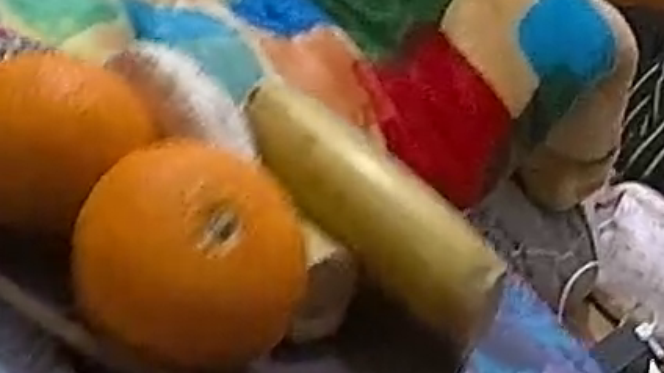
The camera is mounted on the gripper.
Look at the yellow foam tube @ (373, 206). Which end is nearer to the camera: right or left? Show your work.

Ends: right (488, 326); left (249, 96)
Axis, left to right (right, down, forward): [0.71, 0.61, -0.35]
Result: the right end

